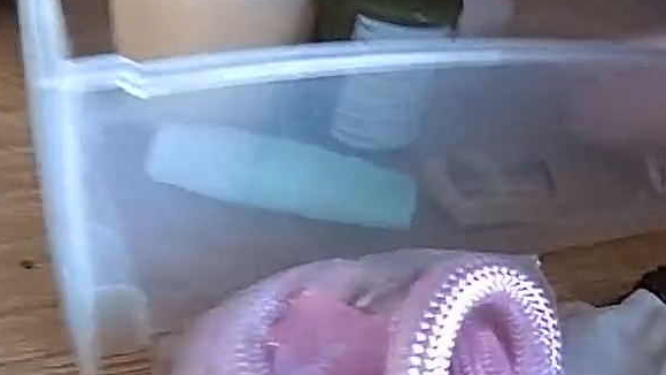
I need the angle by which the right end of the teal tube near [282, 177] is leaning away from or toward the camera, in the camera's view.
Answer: 41° away
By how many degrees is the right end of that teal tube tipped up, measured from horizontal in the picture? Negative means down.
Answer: -12
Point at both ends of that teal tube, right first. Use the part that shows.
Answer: [417, 207] and [146, 150]
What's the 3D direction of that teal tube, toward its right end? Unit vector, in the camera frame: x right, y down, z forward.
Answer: x=0.72, y=0.16, z=0.68
